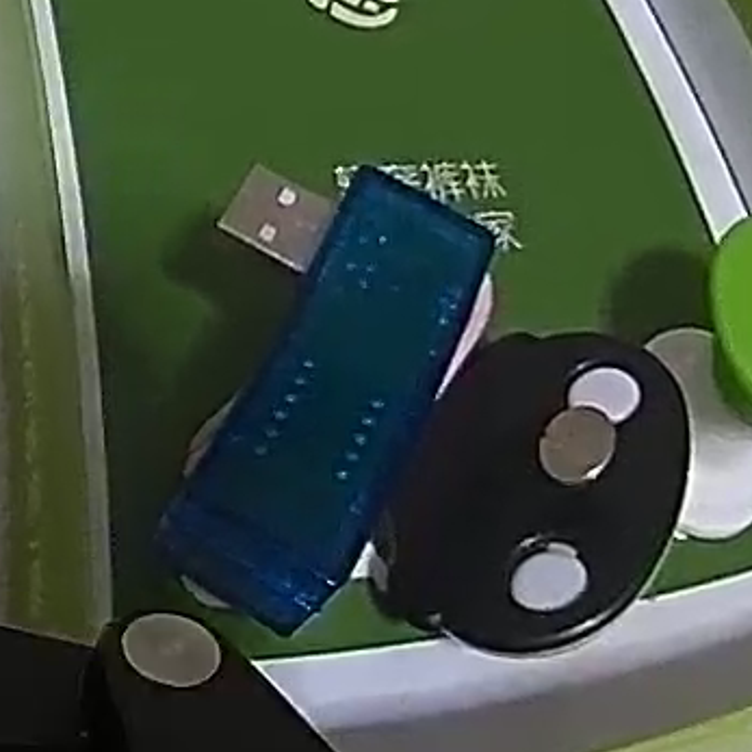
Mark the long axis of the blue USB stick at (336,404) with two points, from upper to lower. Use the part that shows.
(431,190) and (223,608)

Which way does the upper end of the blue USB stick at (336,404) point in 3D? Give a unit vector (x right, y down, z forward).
x=0.37, y=-0.77, z=0.53

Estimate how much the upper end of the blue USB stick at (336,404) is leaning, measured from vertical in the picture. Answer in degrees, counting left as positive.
-26

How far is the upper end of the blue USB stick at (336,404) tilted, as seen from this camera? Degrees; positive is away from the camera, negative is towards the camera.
31

